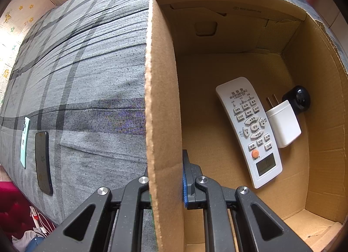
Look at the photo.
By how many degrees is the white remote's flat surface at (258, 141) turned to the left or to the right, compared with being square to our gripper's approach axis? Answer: 10° to the left
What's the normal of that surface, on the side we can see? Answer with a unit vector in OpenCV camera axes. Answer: x=-0.13, y=-0.07, z=-0.99
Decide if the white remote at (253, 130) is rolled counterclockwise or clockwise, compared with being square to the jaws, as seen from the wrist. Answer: Counterclockwise
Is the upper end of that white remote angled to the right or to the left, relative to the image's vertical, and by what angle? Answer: 21° to the left
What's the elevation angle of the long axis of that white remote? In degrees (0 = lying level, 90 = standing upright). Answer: 5°
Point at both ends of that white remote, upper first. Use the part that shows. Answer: (229, 79) and (269, 183)
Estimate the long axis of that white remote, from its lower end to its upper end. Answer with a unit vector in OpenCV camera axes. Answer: x=-0.38, y=-0.92, z=0.13
